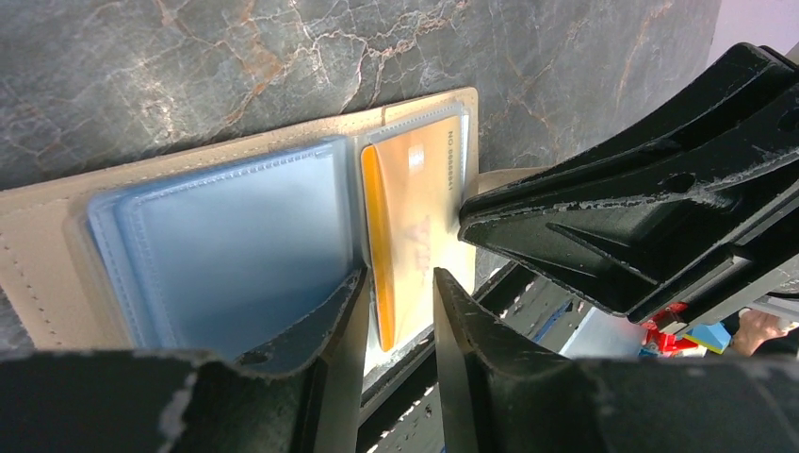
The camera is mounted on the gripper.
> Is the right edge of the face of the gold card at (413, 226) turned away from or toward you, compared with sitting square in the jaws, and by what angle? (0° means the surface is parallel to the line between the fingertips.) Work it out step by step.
Normal (right, down, forward): (0.72, 0.23, -0.65)
Line between the fingertips: (1.00, 0.00, -0.01)
Result: away by 47 degrees
